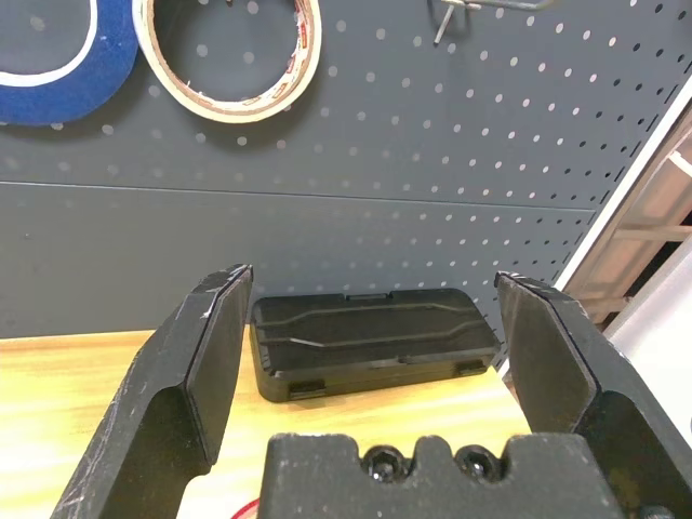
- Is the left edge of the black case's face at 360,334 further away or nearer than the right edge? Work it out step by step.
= Normal (right, down, forward): (0.25, -0.75, -0.62)
Result: Nearer
